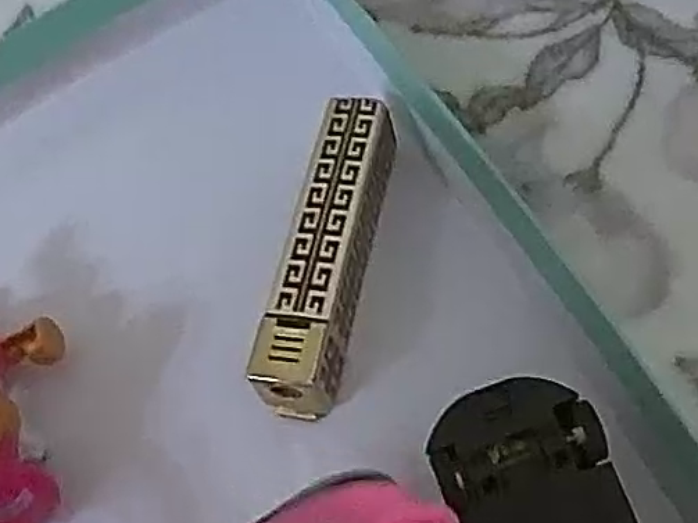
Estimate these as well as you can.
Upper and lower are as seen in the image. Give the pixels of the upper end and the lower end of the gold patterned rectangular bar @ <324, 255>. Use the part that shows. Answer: <367, 97> and <284, 415>
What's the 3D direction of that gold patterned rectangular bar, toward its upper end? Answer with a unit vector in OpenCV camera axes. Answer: [0.21, -0.86, 0.46]
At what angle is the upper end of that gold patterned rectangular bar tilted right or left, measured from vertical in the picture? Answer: 15° right
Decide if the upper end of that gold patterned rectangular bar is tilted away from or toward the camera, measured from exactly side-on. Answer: Away
